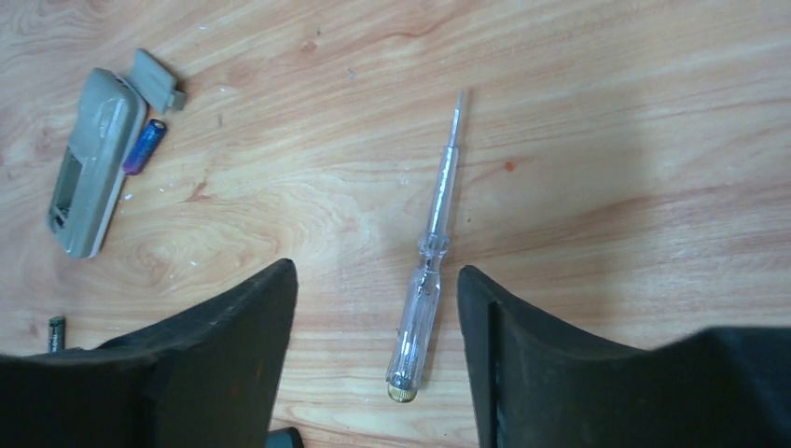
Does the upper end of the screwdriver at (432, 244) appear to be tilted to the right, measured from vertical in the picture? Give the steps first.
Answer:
Ends: upper (463, 91); lower (400, 402)
Result: Yes.
